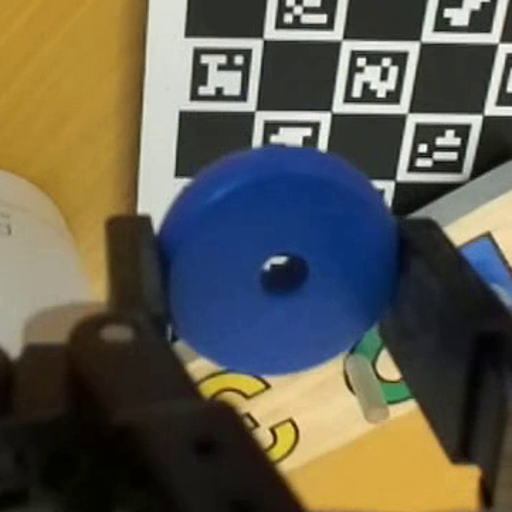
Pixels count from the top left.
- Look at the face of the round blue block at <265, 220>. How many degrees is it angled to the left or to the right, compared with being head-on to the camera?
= 13° right
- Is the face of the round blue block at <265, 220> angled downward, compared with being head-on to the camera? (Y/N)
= Y
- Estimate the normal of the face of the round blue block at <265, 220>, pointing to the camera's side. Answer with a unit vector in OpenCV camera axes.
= (0.20, 0.42, -0.89)
